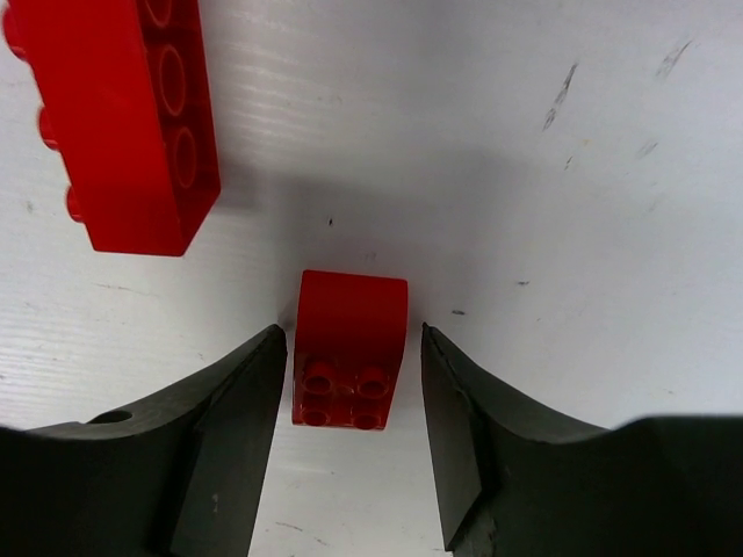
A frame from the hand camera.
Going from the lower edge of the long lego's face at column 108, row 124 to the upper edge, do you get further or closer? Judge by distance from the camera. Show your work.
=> Normal (right, down, forward): x=0.05, y=0.60, z=-0.80
Result: Closer
